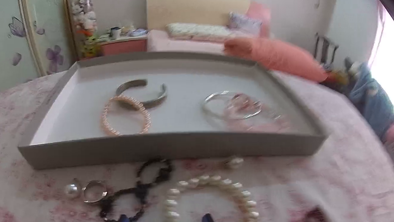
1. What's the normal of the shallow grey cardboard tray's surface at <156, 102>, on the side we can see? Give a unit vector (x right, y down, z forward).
[0.12, -0.81, -0.58]
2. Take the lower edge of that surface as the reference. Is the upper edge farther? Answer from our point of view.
Yep
